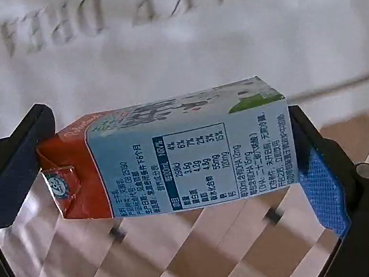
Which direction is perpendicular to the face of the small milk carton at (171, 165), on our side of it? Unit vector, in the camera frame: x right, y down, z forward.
[-0.02, 0.34, -0.94]

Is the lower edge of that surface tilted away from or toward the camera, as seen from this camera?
away

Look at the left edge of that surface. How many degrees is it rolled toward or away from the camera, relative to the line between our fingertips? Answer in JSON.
{"direction": "away", "degrees": 5}

